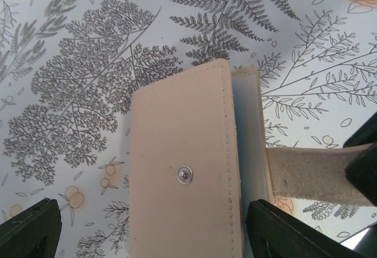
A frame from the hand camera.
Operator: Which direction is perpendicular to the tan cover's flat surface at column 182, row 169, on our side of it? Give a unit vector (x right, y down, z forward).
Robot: (-0.56, -0.15, -0.82)
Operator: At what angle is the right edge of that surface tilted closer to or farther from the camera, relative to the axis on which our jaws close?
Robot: 42° closer
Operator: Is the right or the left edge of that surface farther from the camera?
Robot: Left
